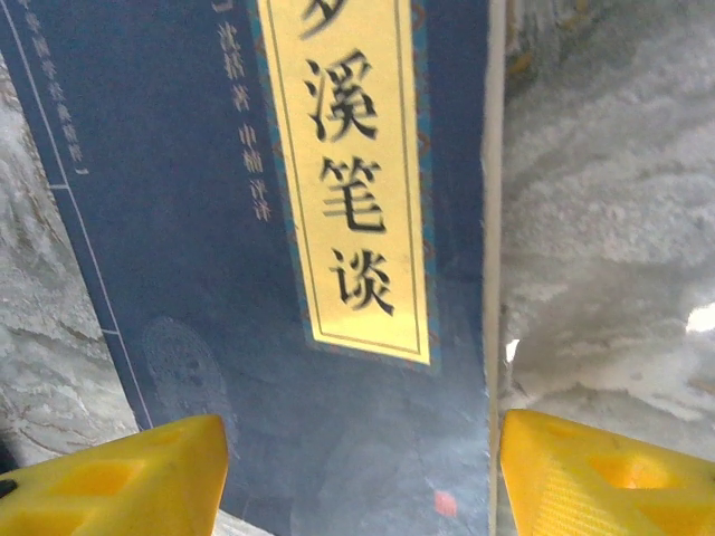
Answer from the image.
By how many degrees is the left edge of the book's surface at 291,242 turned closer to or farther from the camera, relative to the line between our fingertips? 25 degrees farther
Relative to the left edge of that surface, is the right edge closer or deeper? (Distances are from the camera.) Closer
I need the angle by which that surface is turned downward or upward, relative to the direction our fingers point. 2 degrees up
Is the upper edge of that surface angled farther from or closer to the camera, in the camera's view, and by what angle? 24 degrees closer
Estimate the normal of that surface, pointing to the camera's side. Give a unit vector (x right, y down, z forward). x=-0.42, y=0.38, z=-0.82
